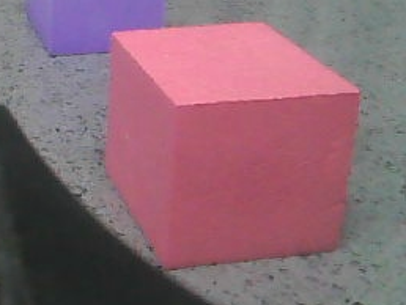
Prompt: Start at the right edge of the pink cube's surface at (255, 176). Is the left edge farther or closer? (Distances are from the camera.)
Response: closer

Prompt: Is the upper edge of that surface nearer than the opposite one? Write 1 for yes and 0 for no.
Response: 1

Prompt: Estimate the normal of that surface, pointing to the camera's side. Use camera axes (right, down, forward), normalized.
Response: (0.38, 0.49, -0.79)

